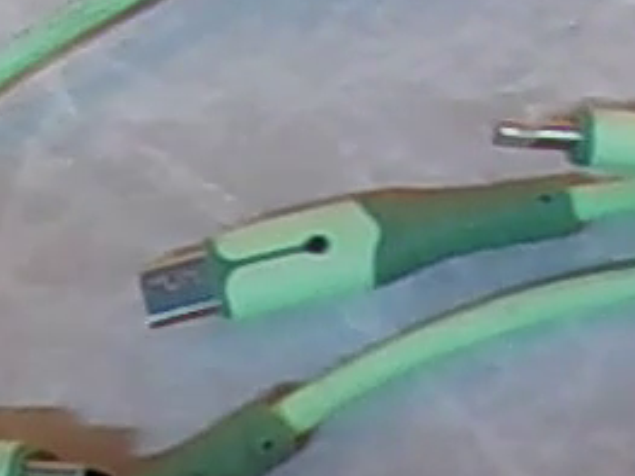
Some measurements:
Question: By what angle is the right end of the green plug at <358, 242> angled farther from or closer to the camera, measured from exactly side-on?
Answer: 3° farther

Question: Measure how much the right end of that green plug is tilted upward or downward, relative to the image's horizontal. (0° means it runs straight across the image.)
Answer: 14° up

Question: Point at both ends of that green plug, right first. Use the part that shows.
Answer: <575, 194> and <143, 302>

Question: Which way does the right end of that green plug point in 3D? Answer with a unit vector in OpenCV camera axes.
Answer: [0.96, -0.26, 0.02]

